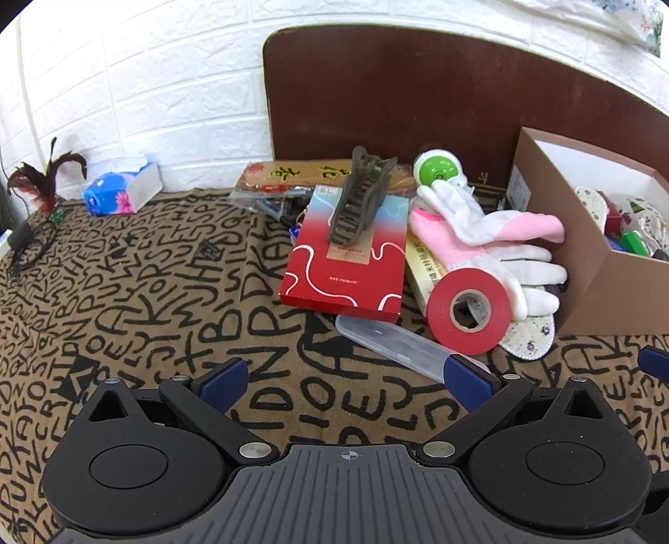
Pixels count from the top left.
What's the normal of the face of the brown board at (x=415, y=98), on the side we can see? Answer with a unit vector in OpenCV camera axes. (-0.16, 0.66, -0.74)
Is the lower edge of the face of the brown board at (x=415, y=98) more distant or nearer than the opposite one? more distant
